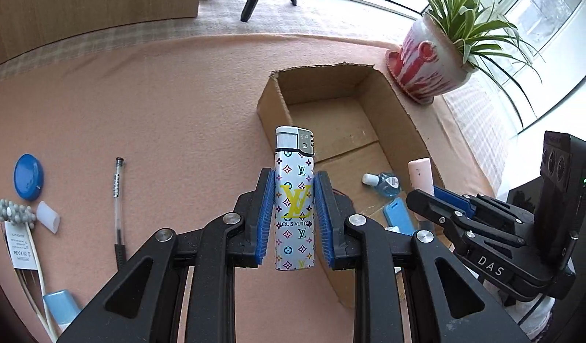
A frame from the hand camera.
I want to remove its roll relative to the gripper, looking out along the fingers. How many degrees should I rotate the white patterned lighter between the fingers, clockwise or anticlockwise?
0 degrees.

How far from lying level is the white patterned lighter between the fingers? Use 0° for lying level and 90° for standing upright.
10 degrees.

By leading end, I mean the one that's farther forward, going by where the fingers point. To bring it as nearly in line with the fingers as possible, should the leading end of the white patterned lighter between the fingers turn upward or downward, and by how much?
Turn it down by 53 degrees.

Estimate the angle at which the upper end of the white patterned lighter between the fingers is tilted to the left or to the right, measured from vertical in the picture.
0 degrees.

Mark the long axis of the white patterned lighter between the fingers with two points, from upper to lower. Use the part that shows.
<295, 126> and <295, 271>

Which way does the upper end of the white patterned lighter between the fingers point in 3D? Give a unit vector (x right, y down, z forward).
(0.01, -0.99, 0.14)

